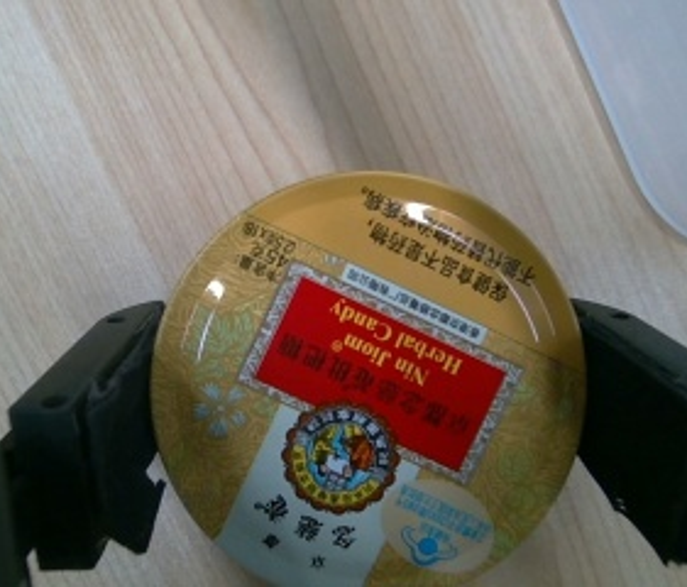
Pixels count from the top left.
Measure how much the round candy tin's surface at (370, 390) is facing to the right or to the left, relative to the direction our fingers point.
0°

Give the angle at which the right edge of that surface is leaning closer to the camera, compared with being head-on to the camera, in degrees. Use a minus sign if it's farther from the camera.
-6

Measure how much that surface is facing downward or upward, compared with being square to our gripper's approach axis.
Up by 13°

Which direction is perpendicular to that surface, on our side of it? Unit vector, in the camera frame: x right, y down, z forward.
[0.05, 0.06, -1.00]

